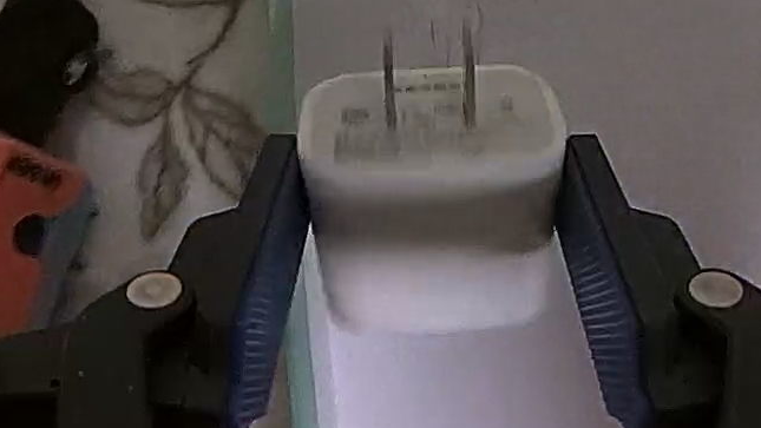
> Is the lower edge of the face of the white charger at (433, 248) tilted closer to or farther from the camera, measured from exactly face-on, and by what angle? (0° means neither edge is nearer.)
Farther by 36°.
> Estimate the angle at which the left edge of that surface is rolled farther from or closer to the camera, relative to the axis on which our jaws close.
Closer by 2°.
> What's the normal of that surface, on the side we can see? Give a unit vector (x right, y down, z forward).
[-0.01, 0.55, -0.83]
